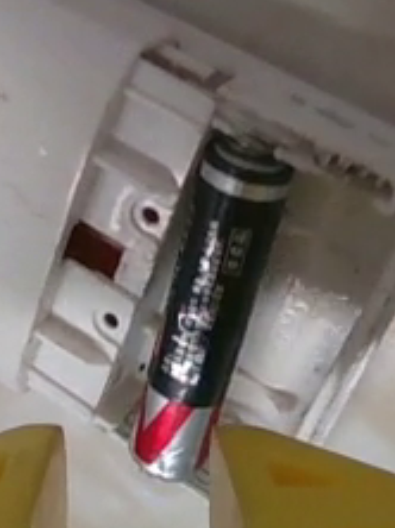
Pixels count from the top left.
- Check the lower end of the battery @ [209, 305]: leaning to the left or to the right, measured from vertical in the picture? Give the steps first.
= Ends: lower [157, 476]; upper [258, 142]
Result: left
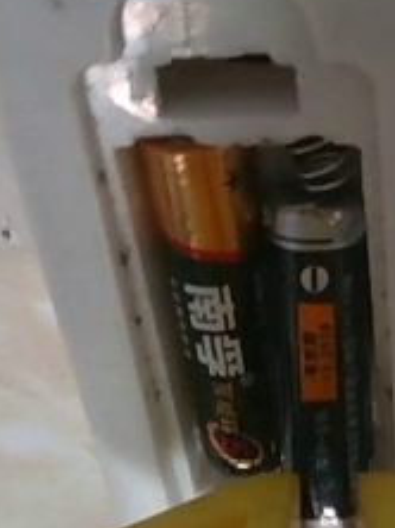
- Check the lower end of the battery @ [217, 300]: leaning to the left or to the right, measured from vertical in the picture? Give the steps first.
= Ends: lower [247, 475]; upper [189, 132]
Result: right
